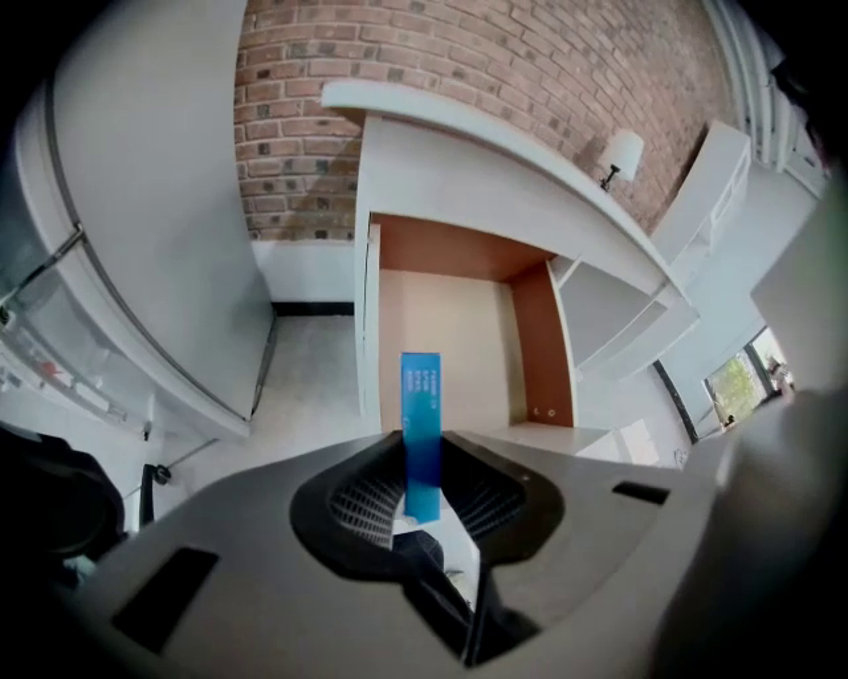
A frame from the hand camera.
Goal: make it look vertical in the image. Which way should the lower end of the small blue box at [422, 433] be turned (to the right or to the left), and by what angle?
Turn it 2 degrees left

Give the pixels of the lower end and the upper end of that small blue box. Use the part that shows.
[426, 521] and [418, 353]

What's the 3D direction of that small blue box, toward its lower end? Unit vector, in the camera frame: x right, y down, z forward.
(0.04, 0.99, -0.09)

